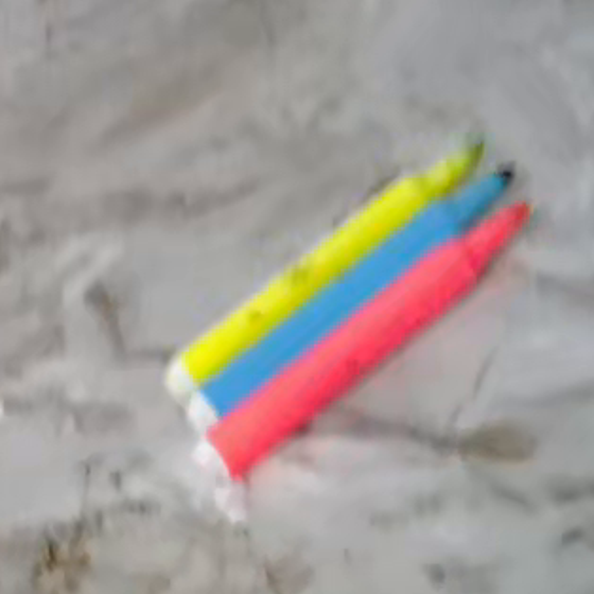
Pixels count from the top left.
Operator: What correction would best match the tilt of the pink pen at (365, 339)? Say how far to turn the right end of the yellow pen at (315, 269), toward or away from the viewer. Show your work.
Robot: Ends: right (479, 138); left (167, 387)
Axis, left to right (right, down, forward): x=0.75, y=-0.56, z=0.35
Other ends: right (530, 206); left (217, 459)
Other axis, left to right: x=0.74, y=-0.57, z=0.36
Result: 0 deg.
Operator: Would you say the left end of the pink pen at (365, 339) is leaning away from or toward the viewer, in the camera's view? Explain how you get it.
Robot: Ends: left (217, 459); right (530, 206)
Axis, right to left (right, down, forward): x=-0.74, y=0.57, z=-0.36
Result: Toward.
